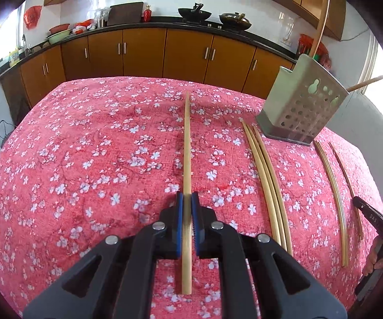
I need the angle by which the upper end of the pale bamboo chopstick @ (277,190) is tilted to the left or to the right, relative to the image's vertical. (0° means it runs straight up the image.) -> 16 degrees left
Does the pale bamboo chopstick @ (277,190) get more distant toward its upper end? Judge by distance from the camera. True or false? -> true
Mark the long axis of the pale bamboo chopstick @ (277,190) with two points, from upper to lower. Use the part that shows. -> (253,126) and (290,256)
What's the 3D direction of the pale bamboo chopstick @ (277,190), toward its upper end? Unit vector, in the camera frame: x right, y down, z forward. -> x=0.01, y=-0.77, z=0.64
